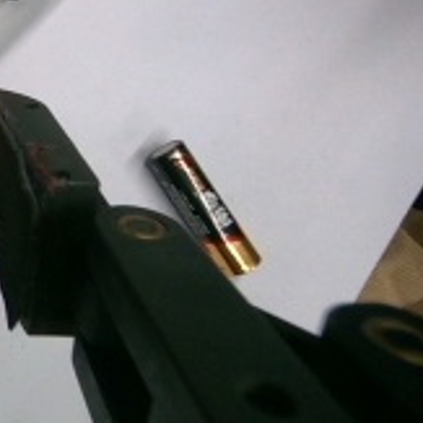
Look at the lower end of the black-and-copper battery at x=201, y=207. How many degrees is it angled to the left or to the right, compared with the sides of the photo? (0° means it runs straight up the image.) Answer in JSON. {"direction": "right", "degrees": 34}
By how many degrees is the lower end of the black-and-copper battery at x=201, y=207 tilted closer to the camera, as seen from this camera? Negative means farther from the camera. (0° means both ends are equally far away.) -18
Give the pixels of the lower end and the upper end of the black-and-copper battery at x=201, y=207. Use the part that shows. x=246, y=273 and x=160, y=147
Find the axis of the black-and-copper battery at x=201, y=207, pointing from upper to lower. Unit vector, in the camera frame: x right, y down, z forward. x=0.48, y=0.82, z=0.31
